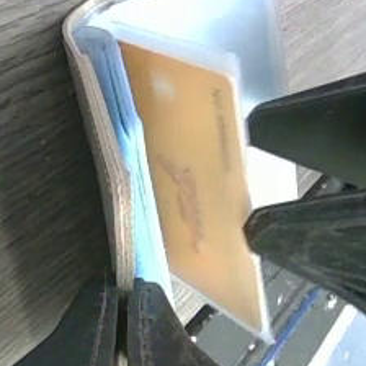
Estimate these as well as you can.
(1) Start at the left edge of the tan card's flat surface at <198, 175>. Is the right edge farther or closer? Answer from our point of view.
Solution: Closer
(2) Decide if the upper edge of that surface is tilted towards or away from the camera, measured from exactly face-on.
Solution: Towards
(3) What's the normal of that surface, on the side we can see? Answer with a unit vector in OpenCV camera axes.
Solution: [-0.68, 0.50, -0.53]
